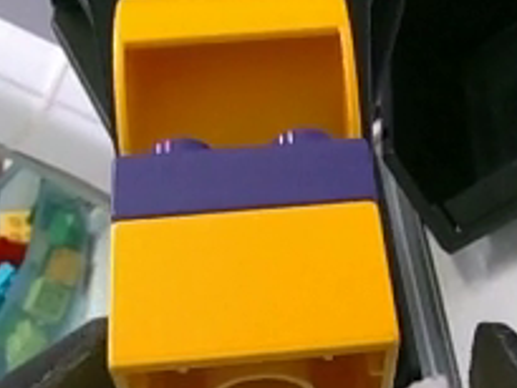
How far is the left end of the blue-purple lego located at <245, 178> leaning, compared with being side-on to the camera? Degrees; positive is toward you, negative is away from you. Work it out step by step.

Ends: left <112, 191>; right <375, 166>
Axis, right to left (right, down, forward): [-0.99, 0.10, -0.05]
Result: 2

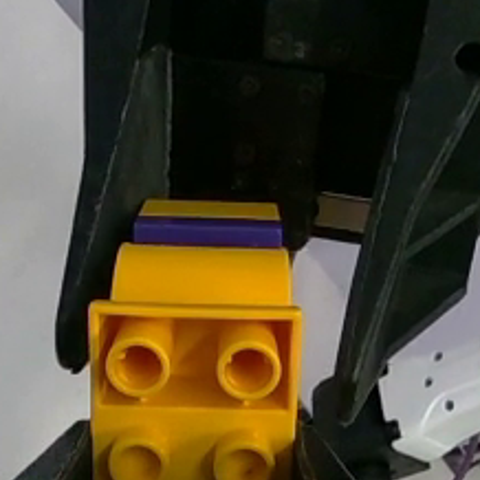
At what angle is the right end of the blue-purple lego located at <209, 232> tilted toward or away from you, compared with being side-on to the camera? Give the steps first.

Ends: right <283, 235>; left <135, 229>
Axis, left to right (right, down, forward): [1.00, 0.04, -0.02]
Result: 3° toward

